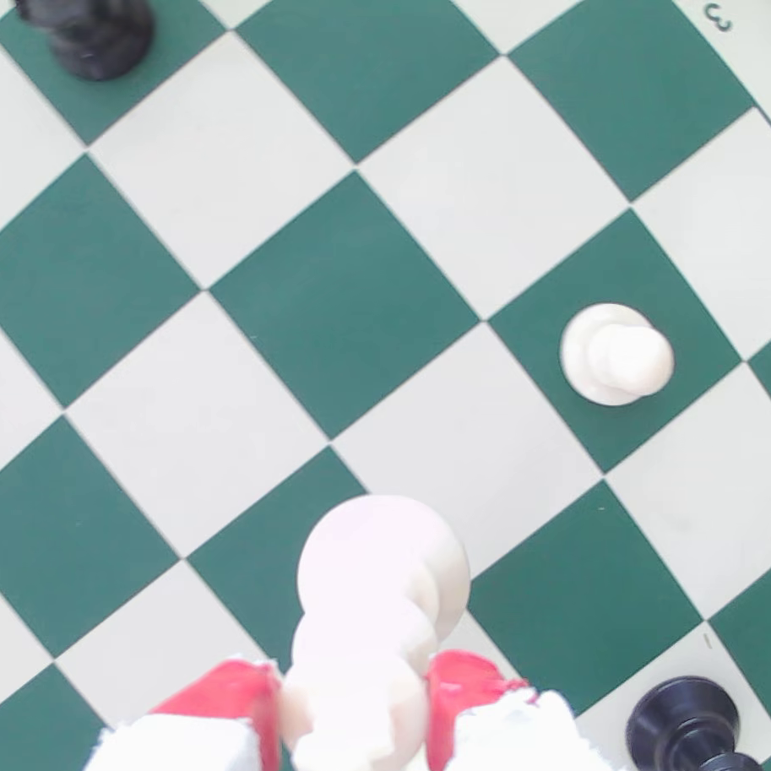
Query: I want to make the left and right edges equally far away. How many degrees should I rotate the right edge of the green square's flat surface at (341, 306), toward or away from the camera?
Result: Turn it away from the camera by 3°.
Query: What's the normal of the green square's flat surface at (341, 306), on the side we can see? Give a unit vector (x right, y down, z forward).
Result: [-0.01, 0.08, -1.00]
